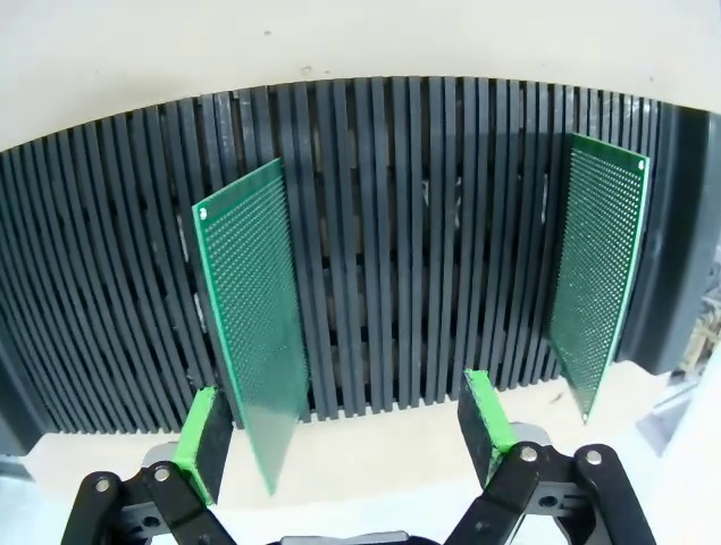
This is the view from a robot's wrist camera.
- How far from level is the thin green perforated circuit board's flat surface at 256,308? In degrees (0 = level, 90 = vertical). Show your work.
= Normal (right, down, forward): [0.99, 0.00, -0.12]
Up: [0.14, 0.39, -0.91]
Result: 75 deg
